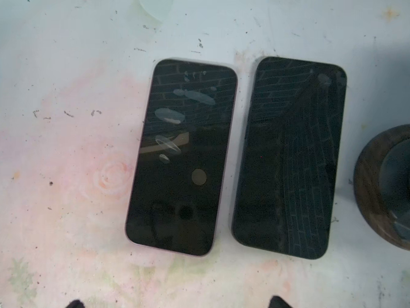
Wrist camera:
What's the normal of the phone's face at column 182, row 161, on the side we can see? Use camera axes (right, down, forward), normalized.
[0.09, -0.26, -0.96]
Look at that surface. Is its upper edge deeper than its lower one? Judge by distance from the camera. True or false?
True
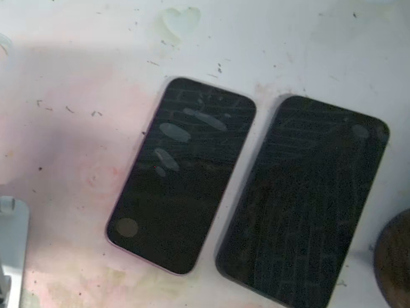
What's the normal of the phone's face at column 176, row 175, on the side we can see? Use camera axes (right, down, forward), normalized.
[0.32, -0.36, -0.88]
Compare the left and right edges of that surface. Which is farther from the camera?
The right edge
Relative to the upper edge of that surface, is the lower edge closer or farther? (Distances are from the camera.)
Closer
